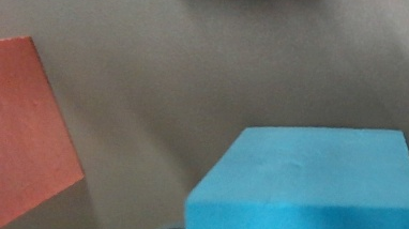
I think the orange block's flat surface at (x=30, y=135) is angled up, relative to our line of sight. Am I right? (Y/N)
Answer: Y
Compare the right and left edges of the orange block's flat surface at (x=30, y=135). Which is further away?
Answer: right
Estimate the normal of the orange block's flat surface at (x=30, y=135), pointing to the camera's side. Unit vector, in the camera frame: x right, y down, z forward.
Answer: x=0.87, y=-0.22, z=-0.45
